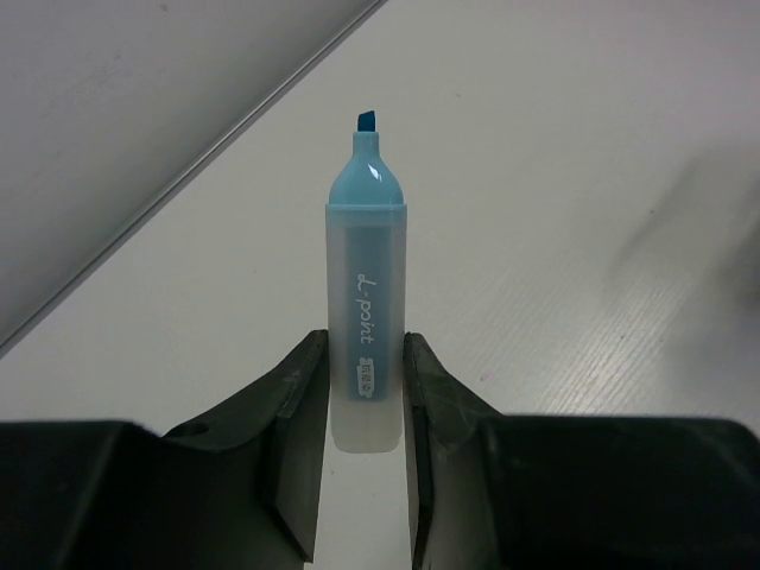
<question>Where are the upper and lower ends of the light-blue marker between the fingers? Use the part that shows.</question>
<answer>(366, 112) and (365, 452)</answer>
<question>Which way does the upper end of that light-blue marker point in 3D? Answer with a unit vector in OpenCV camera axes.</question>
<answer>(0.01, -0.96, -0.27)</answer>
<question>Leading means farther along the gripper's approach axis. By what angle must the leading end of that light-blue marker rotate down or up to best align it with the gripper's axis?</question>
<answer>turn it down by 55 deg</answer>
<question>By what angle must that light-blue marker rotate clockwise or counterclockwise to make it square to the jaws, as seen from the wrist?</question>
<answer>turn it counterclockwise by 1 deg</answer>
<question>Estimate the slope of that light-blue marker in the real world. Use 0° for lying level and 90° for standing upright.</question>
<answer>43 deg</answer>
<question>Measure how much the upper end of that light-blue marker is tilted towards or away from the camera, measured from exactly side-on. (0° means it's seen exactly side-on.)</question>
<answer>towards by 17 deg</answer>
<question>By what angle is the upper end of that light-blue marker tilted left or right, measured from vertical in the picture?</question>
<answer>0 deg</answer>
